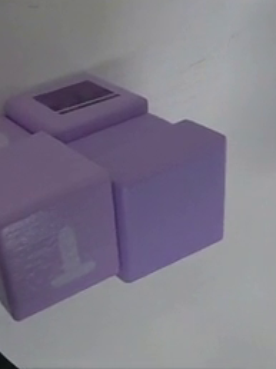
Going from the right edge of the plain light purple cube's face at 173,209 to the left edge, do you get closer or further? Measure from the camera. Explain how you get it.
Normal (right, down, forward): (0.59, 0.37, -0.72)
Result: Closer

